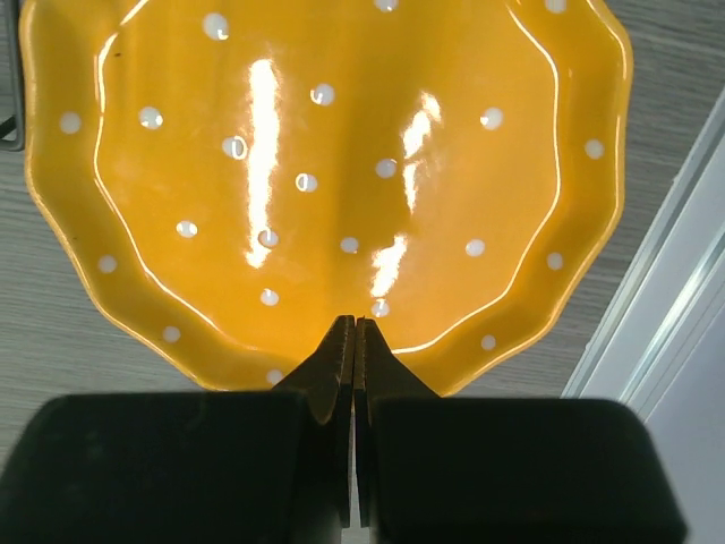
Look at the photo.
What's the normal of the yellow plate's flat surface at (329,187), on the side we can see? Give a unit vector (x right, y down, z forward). (0.01, 0.47, -0.88)
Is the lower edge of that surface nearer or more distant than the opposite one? More distant
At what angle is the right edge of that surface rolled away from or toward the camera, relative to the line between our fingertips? Away by 1 degree
